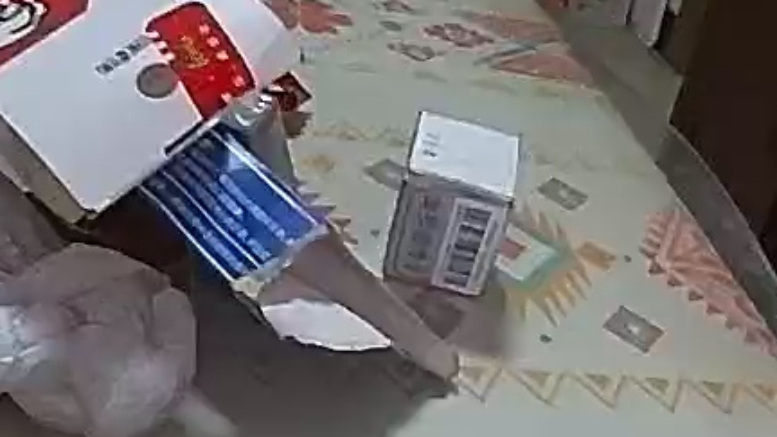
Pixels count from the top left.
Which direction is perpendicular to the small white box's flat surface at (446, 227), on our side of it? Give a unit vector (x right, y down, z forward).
x=-0.19, y=0.66, z=-0.73
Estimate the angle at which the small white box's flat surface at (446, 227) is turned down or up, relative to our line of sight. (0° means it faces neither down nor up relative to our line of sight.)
42 degrees down.
